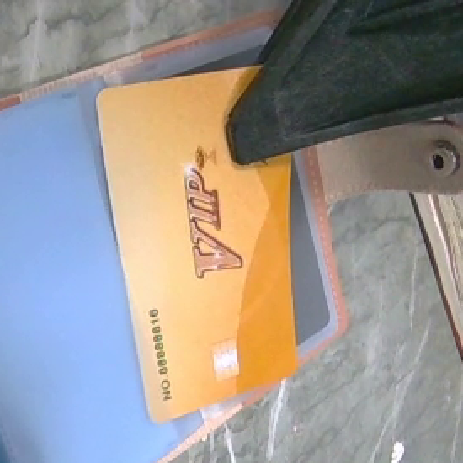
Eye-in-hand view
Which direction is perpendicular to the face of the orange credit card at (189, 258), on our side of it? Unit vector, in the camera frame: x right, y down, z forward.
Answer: [0.71, -0.04, -0.70]
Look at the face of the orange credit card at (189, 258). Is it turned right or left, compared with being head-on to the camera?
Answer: Right
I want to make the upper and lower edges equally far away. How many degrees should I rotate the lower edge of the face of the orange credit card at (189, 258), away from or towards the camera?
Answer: Turn it 1° away from the camera
